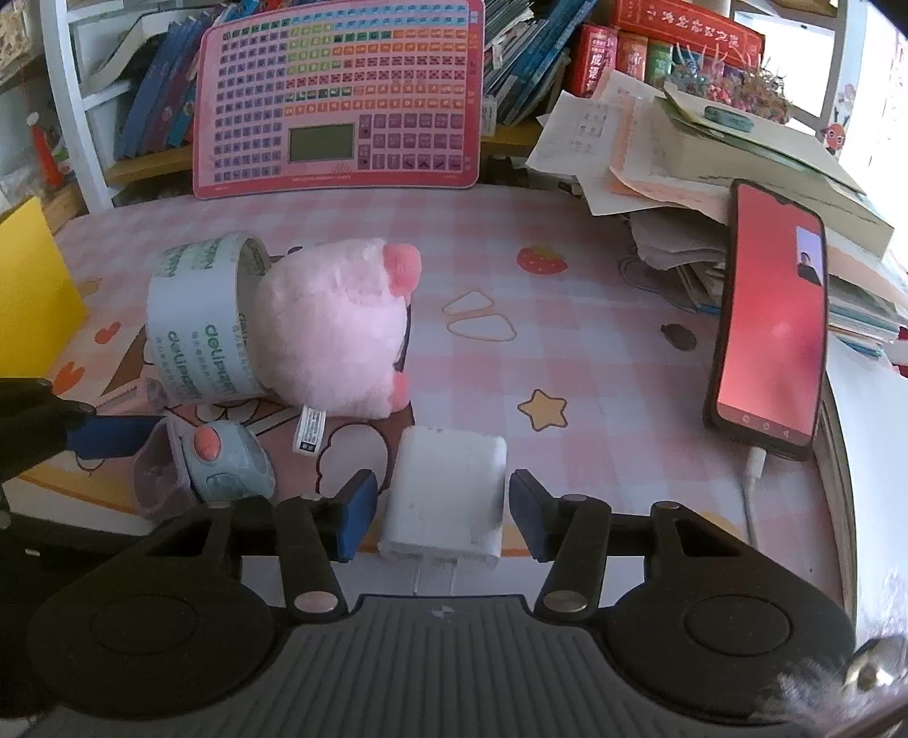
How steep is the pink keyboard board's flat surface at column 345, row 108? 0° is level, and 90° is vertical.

66 degrees.

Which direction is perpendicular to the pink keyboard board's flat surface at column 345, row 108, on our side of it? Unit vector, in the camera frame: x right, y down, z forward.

[-0.02, 0.39, -0.92]

